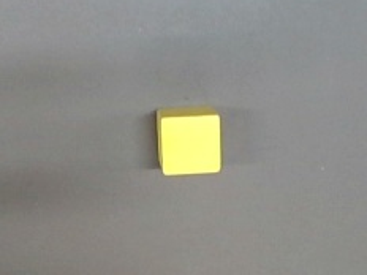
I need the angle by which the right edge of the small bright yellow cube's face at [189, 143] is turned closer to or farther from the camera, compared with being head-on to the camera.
6° farther from the camera.
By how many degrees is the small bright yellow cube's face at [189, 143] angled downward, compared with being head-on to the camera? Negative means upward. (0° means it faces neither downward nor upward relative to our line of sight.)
12
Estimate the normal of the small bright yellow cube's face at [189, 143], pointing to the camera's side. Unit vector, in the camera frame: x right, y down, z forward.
[0.09, 0.20, -0.97]
